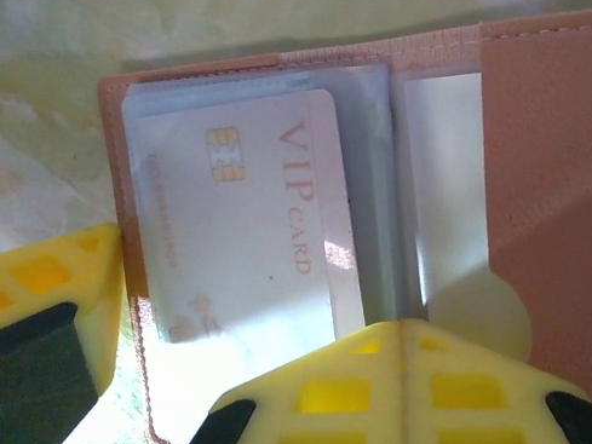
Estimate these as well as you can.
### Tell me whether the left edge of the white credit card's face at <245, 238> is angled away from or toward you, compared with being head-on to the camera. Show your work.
Normal (right, down, forward): (-0.50, 0.29, -0.82)
Result: away

